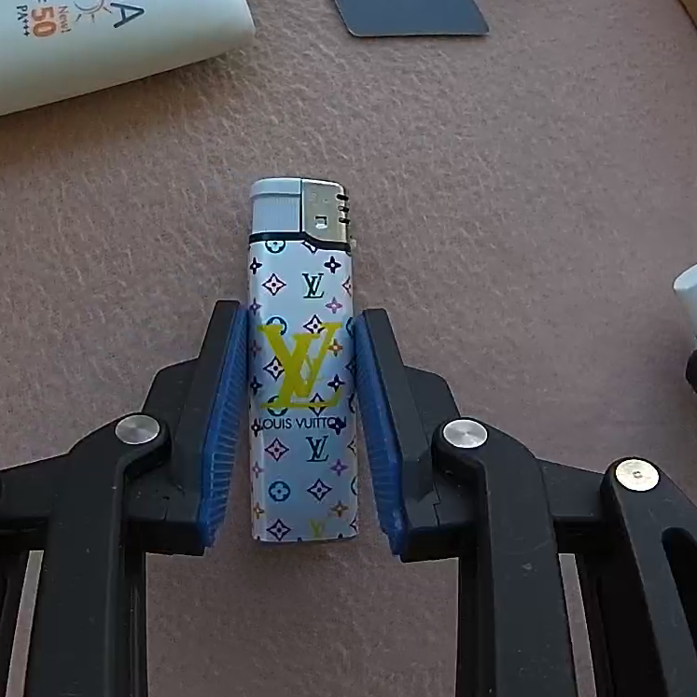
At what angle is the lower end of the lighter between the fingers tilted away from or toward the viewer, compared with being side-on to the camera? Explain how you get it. Ends: lower x=307, y=543; upper x=299, y=178
Axis, upper to lower (right, down, forward): x=0.04, y=1.00, z=-0.03
Result: 0°.
